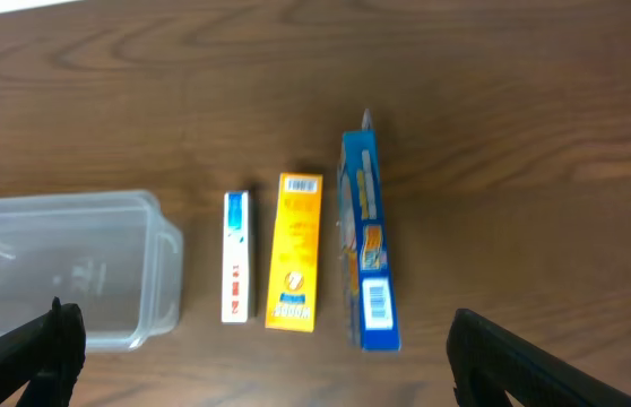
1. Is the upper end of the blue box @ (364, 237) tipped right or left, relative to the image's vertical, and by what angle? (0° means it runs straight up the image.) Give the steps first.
Ends: upper (356, 131); lower (373, 350)
Result: Left by 5°
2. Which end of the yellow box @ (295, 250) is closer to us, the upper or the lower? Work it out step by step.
Ends: lower (289, 330); upper (301, 174)
Axis, upper to lower (right, down, forward): (-0.06, 0.96, -0.27)
Result: The lower end
